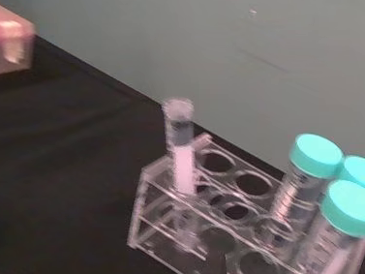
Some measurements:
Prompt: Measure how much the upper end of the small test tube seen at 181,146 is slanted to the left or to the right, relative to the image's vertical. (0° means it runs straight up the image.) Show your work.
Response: Ends: upper 177,98; lower 186,195
Result: 5 degrees to the left

